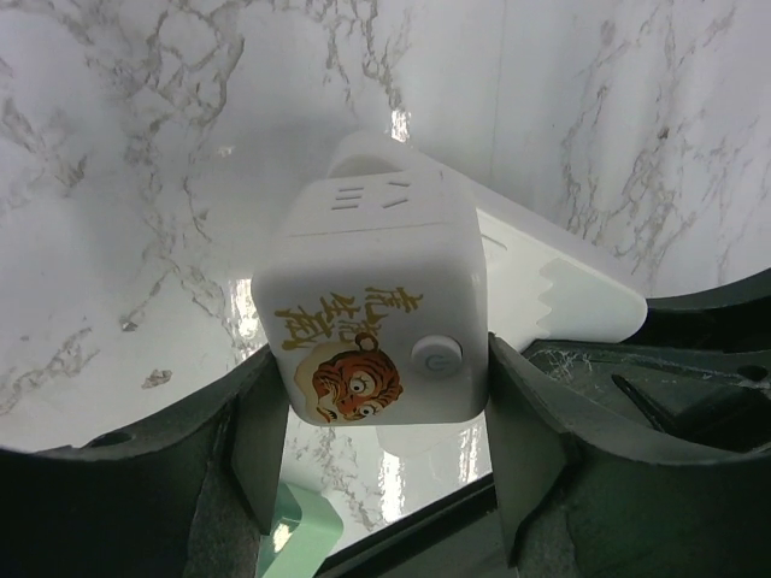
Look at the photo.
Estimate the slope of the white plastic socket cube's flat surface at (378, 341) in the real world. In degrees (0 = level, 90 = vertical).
35 degrees
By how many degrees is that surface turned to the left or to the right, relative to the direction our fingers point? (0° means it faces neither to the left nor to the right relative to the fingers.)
0 degrees
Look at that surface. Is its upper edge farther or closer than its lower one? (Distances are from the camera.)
closer
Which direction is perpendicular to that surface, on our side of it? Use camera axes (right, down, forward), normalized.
(-0.01, 0.52, -0.86)
